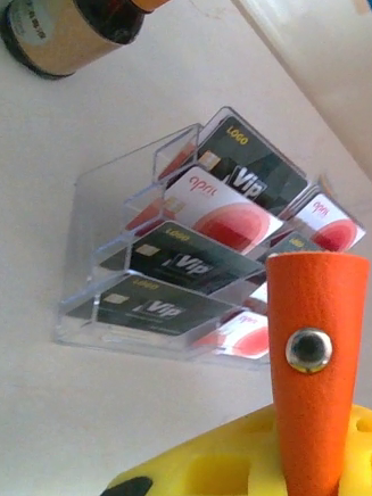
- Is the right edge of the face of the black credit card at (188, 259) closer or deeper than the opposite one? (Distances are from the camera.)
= deeper
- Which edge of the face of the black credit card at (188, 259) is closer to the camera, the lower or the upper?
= upper
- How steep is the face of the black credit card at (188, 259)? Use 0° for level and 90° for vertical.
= 72 degrees
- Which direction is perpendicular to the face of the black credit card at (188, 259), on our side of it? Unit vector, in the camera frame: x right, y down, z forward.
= (0.19, 0.82, -0.54)
